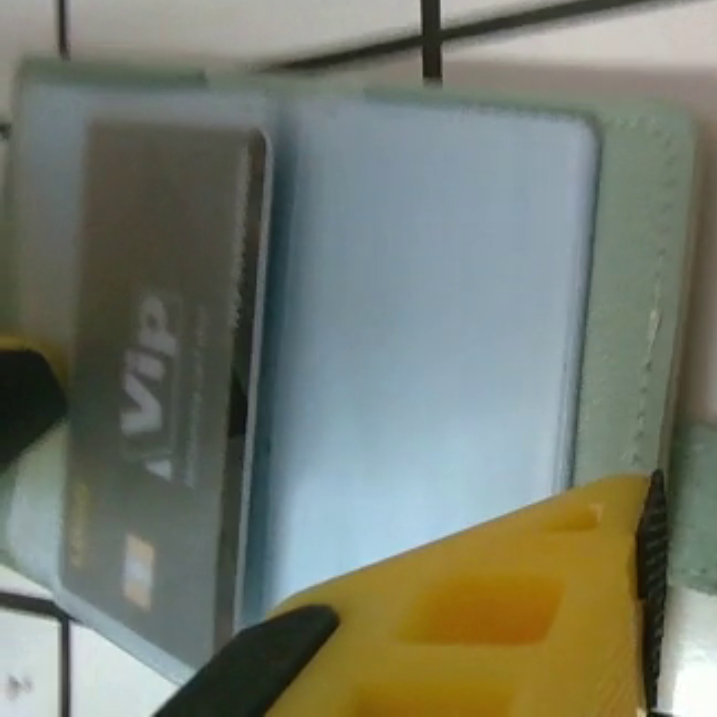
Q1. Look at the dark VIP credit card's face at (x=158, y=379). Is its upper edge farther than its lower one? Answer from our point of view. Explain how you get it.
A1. Normal (right, down, forward): x=-0.74, y=0.12, z=-0.66
Result: no

